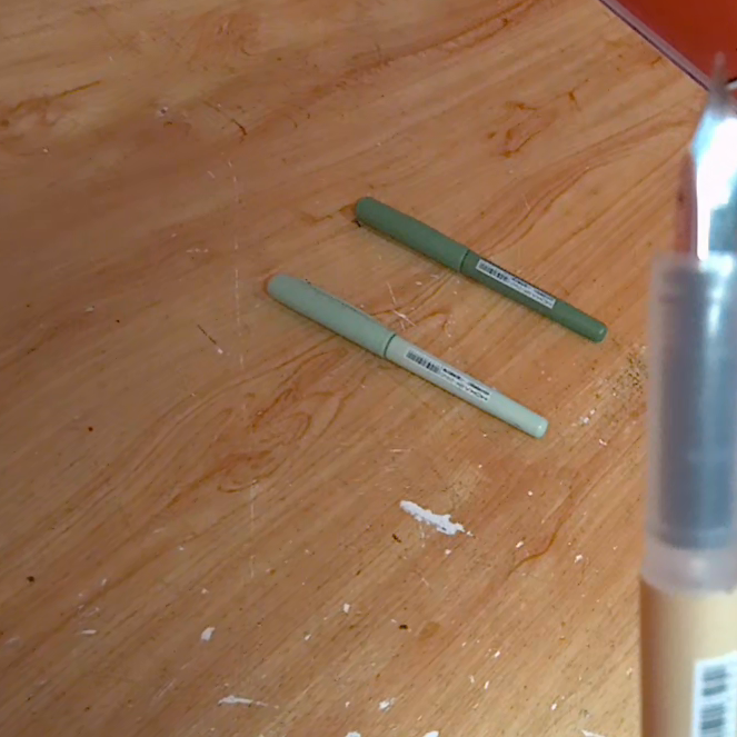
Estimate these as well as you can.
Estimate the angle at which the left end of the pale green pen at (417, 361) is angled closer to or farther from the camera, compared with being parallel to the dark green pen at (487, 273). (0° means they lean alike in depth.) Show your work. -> Ends: left (271, 279); right (546, 432)
Axis, right to left (right, down, forward): (-0.86, -0.45, 0.24)
Other ends: left (356, 204); right (605, 335)
Other axis, right to left: (-0.88, -0.41, 0.25)
Result: 0 degrees
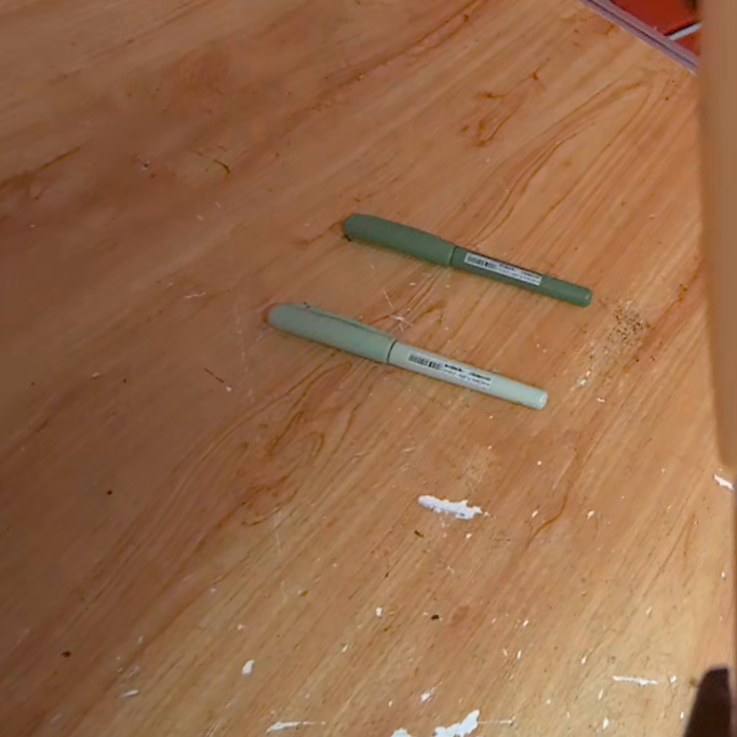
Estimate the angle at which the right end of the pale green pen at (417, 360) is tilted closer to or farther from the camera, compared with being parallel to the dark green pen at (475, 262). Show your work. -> Ends: right (546, 403); left (270, 310)
Axis, left to right (right, down, forward): (0.90, 0.34, -0.26)
Other ends: right (592, 299); left (344, 221)
Other axis, left to right: (0.93, 0.29, -0.21)
Result: Closer by 3 degrees
